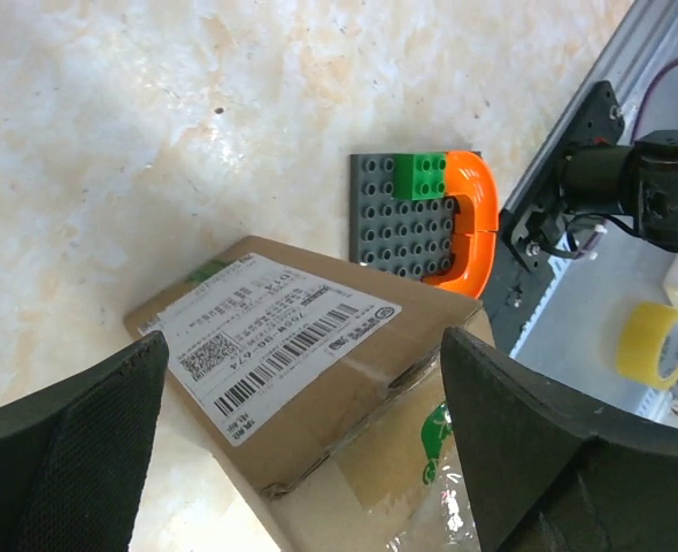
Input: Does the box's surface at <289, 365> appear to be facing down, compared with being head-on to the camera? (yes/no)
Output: No
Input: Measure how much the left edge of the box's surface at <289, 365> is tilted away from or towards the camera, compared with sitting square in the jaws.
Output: 22 degrees away from the camera
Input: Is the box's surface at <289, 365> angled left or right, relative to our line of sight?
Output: Left
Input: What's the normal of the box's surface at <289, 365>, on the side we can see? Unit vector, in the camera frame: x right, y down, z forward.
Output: (-0.35, -0.80, -0.49)
